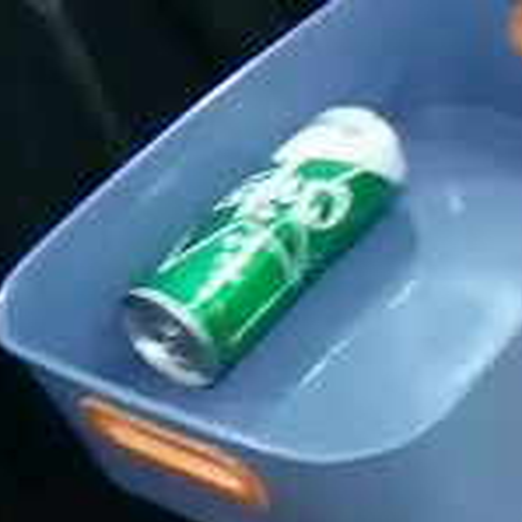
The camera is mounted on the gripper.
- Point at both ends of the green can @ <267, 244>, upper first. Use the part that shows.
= <389, 126> and <150, 367>
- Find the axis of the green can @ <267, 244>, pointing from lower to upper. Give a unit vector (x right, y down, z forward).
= x=0.63, y=-0.66, z=0.41
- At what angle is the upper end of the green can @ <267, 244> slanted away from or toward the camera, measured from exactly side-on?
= Away by 26°
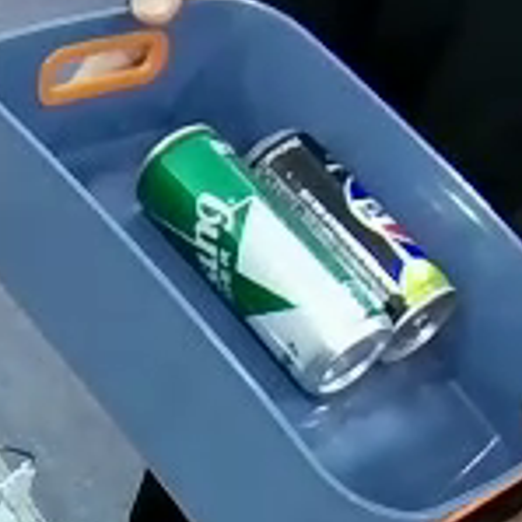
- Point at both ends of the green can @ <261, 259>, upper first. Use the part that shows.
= <156, 147> and <361, 375>
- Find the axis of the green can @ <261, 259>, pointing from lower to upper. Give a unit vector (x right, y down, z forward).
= x=-0.63, y=-0.70, z=0.32
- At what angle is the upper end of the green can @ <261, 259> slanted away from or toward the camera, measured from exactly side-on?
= Away by 19°
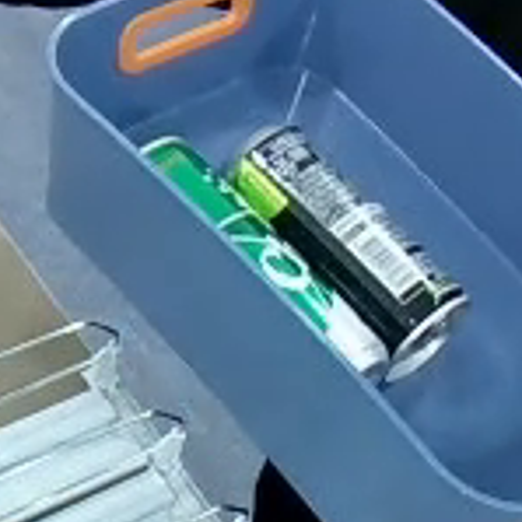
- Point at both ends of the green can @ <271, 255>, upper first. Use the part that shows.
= <154, 139> and <385, 374>
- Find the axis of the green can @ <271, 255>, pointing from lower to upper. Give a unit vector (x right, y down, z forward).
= x=-0.67, y=-0.69, z=0.28
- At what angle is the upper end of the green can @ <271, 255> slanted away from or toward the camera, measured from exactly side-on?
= Away by 17°
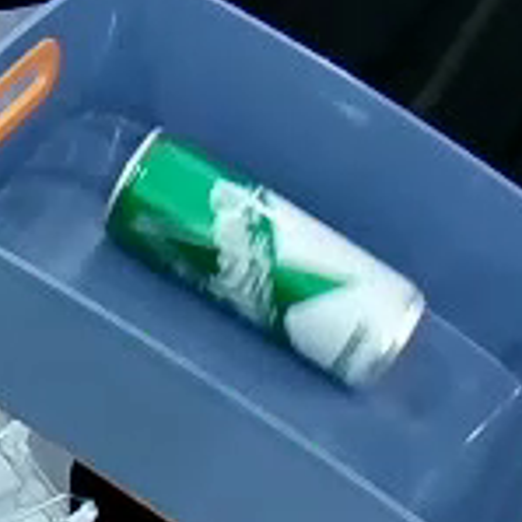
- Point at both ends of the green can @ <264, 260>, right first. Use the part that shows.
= <401, 352> and <124, 173>
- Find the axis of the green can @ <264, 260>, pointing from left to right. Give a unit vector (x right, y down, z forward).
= x=0.84, y=0.53, z=-0.08
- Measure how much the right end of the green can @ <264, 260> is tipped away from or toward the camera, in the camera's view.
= Toward by 4°
